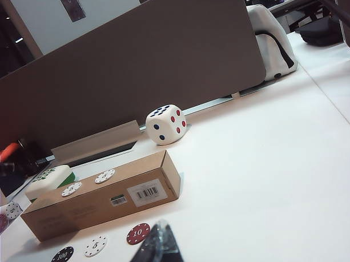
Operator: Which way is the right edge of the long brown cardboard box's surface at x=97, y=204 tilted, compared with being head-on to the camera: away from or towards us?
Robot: Towards.
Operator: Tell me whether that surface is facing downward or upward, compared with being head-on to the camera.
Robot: Down.
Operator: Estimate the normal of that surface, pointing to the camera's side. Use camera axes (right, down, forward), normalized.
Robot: x=-0.12, y=0.37, z=-0.92
